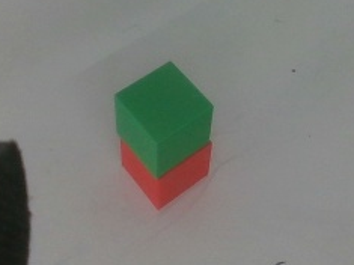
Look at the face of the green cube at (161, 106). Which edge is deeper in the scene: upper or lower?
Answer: Upper.
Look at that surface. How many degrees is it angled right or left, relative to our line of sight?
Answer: Right by 4°.
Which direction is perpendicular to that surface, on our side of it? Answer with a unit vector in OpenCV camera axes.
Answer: x=0.08, y=-0.45, z=-0.89
